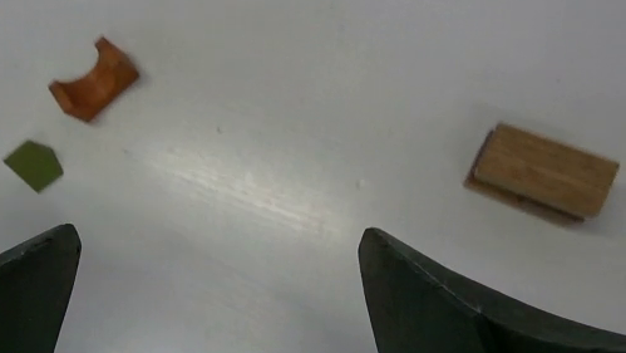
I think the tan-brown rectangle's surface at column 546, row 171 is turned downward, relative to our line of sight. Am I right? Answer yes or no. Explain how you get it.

Normal (right, down, forward): x=-0.18, y=-0.15, z=-0.97
Result: no

